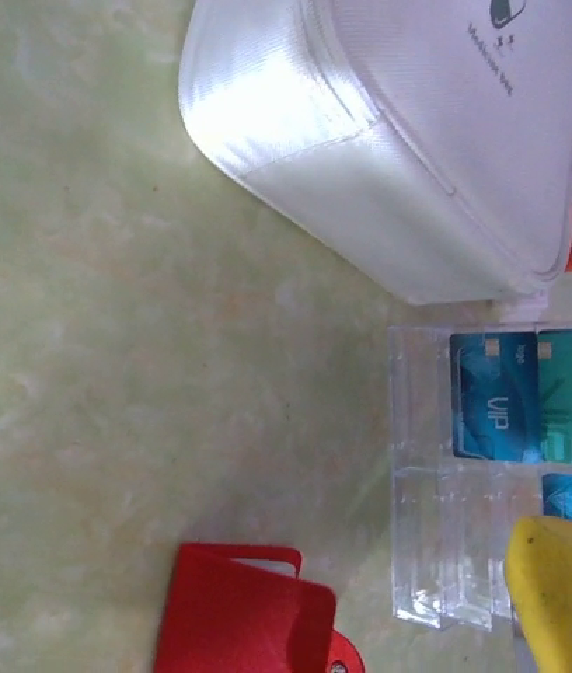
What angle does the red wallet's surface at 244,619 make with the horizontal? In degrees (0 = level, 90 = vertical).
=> 60°
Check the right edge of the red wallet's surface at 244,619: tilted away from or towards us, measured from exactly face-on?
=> Towards us
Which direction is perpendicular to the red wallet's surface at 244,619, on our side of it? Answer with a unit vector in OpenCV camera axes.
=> x=-0.21, y=-0.24, z=-0.95
